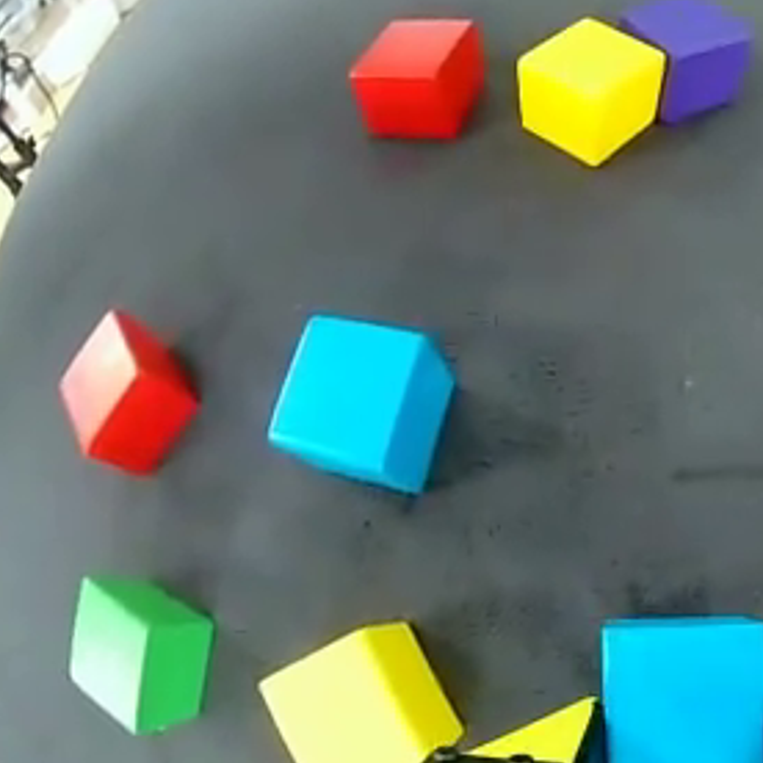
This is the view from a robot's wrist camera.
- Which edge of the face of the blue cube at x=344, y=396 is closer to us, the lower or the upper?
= the lower edge
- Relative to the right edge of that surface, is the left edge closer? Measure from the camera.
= nope
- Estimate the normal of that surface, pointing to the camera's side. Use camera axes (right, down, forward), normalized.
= x=-0.34, y=-0.32, z=-0.88
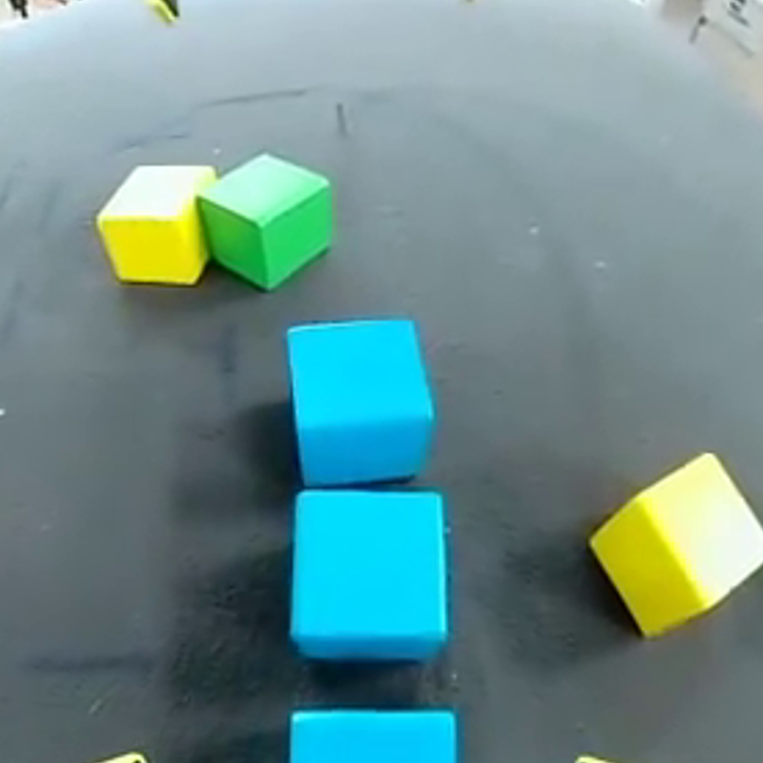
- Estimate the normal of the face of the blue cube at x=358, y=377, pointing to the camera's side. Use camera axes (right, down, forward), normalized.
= x=0.06, y=-0.59, z=-0.81
